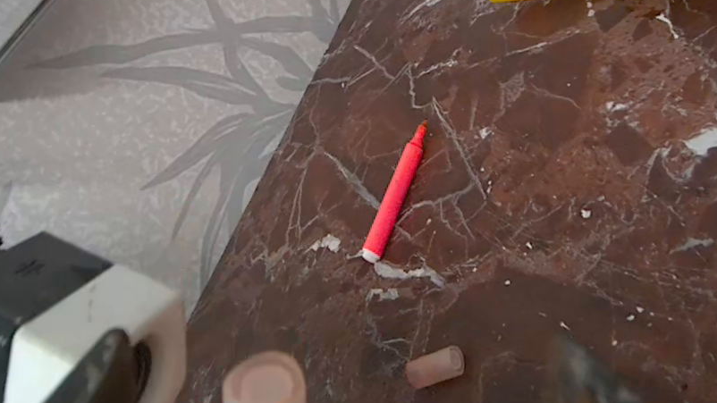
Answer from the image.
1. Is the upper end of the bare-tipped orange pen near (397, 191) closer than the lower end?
no
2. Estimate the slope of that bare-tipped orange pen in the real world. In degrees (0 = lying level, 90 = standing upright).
0°
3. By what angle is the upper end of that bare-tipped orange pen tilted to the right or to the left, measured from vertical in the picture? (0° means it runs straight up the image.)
22° to the right
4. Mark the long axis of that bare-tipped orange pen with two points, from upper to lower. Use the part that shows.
(424, 123) and (368, 261)
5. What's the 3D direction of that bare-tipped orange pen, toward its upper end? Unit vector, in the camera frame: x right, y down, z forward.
[0.42, -0.88, 0.21]
